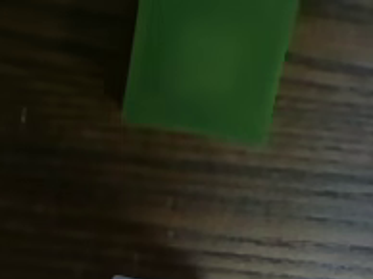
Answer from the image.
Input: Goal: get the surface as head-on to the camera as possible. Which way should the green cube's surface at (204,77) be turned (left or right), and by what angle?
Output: Turn it left by 8°
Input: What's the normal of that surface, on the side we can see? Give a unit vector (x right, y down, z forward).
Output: [0.11, 0.08, -0.99]
